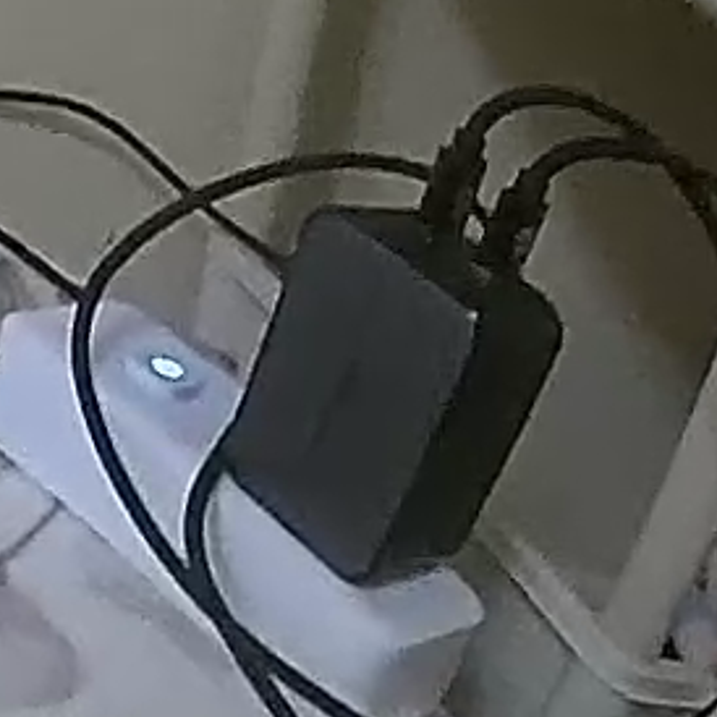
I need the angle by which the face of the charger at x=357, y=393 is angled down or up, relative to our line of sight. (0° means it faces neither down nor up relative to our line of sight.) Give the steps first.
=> Normal (right, down, forward): [-0.49, 0.14, -0.86]
Result: Down by 10°
